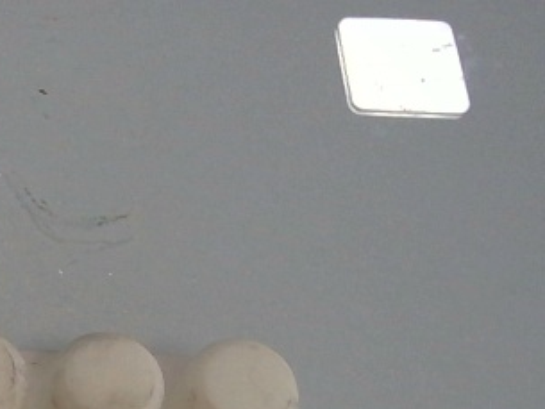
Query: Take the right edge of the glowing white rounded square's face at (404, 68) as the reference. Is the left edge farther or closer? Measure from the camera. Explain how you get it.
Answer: Normal (right, down, forward): x=0.34, y=-0.62, z=-0.70
Result: closer
